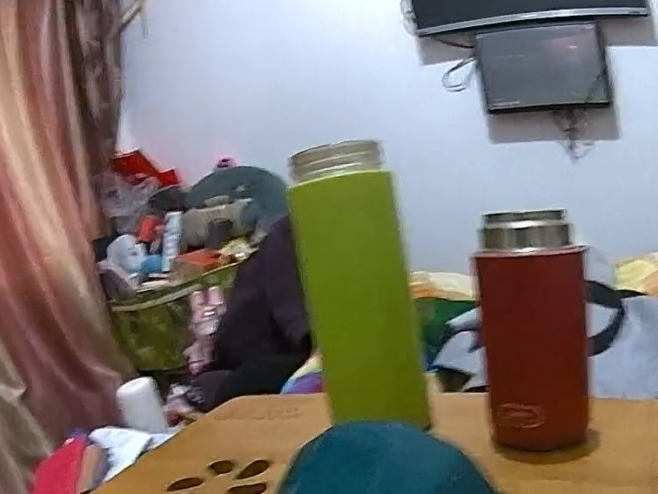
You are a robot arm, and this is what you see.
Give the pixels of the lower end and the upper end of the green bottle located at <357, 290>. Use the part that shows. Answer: <389, 438> and <326, 144>
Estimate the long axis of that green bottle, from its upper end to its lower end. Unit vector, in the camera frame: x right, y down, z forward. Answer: [0.22, 0.98, 0.01]
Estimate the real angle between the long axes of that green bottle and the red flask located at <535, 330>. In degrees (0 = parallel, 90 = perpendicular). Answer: 4°
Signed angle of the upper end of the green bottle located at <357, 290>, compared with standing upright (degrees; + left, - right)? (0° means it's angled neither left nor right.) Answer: 3
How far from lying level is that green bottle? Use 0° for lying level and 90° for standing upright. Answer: 87°
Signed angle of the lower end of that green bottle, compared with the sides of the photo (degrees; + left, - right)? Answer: -12
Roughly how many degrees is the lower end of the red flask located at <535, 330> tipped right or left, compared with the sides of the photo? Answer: right by 4°
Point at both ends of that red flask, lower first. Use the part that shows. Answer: <540, 450> and <524, 210>
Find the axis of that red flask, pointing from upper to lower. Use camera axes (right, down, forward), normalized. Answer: [0.16, 0.99, -0.01]
